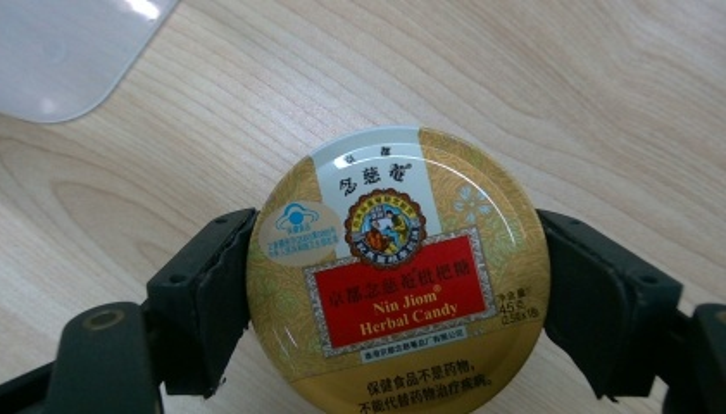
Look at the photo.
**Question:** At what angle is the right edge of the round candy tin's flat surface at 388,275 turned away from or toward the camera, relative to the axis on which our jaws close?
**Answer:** 0°.

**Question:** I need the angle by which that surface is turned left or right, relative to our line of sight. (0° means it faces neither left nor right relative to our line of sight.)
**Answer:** Right by 5°.

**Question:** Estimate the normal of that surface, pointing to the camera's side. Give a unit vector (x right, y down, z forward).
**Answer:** x=0.02, y=0.01, z=-1.00

